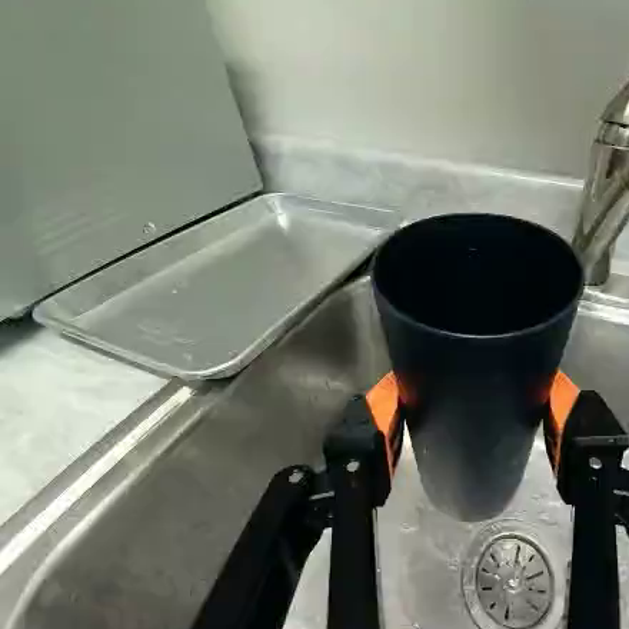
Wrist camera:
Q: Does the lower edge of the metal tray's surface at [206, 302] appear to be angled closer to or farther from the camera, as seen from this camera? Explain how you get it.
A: Normal (right, down, forward): (-0.19, -0.78, -0.60)
Result: Closer to the camera
